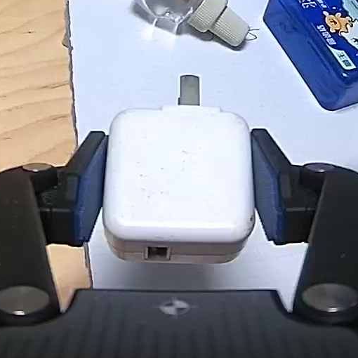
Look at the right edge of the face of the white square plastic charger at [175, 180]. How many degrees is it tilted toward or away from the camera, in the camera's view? away by 2°
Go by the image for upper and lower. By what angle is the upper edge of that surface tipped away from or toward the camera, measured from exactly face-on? away by 24°
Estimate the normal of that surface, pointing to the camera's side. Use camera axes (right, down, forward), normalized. x=0.04, y=-0.41, z=-0.91
